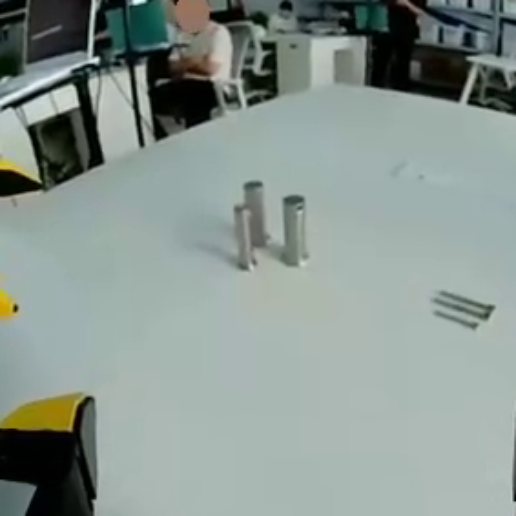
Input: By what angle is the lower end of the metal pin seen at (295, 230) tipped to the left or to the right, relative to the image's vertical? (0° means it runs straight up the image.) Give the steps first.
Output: Ends: lower (296, 265); upper (293, 195)
Result: 2 degrees right
